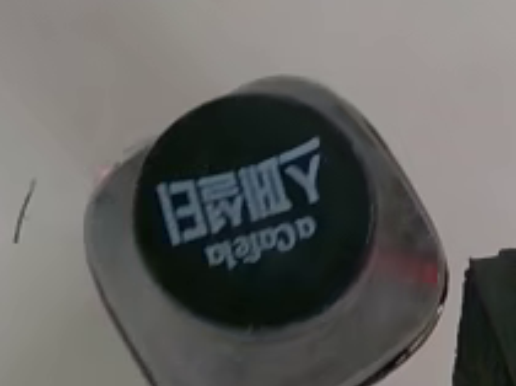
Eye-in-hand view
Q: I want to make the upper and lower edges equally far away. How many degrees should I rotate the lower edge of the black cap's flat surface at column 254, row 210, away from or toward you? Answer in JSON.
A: {"turn": "away", "degrees": 10}
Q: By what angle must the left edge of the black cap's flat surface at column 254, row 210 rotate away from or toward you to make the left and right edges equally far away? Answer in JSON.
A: {"turn": "toward", "degrees": 3}
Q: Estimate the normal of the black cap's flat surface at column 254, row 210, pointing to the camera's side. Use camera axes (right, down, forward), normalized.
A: x=-0.05, y=-0.19, z=-0.98
